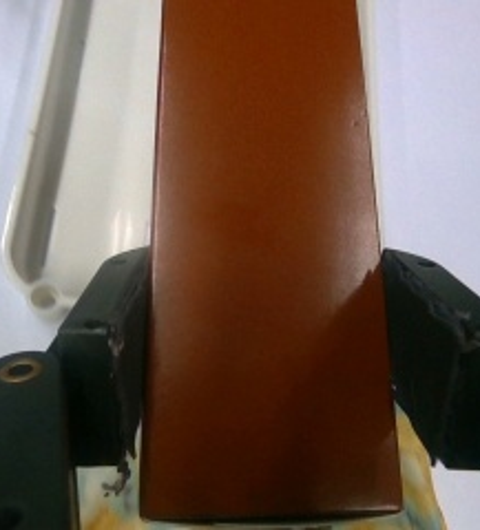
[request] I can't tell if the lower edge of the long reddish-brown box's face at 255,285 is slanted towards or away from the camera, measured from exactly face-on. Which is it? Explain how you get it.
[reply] Normal (right, down, forward): x=0.10, y=-0.24, z=-0.97
Result: towards
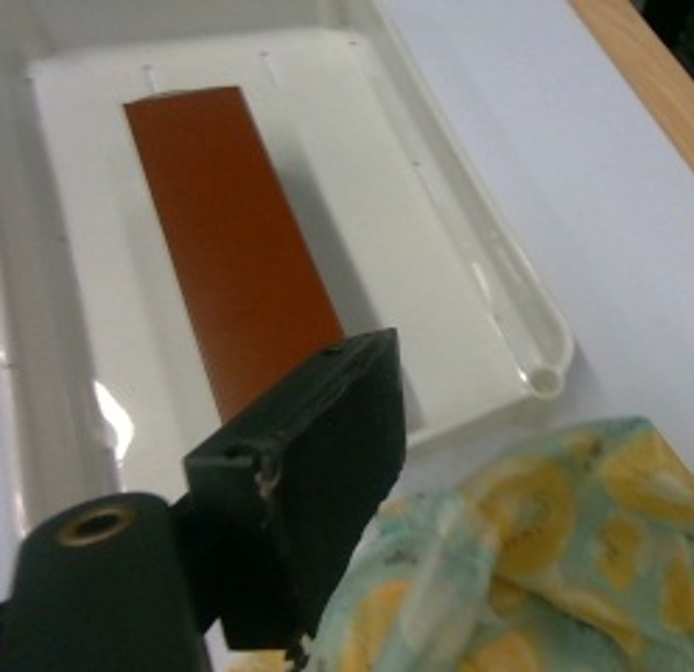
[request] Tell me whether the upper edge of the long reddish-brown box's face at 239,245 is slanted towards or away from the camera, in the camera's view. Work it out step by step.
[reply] Normal (right, down, forward): x=-0.13, y=-0.49, z=-0.86
Result: away
